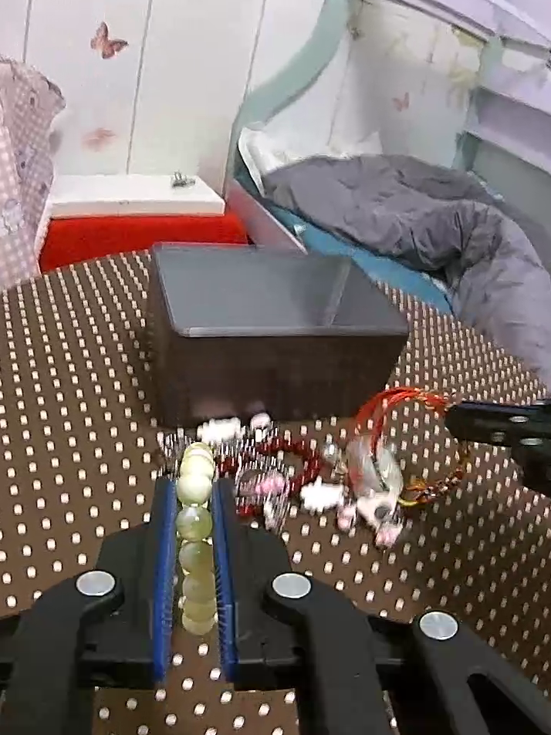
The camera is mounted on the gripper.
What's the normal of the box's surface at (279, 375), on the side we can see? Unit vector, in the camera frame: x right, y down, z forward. (0.32, 0.63, -0.71)
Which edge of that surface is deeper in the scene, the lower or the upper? the lower edge
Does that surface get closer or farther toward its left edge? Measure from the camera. closer
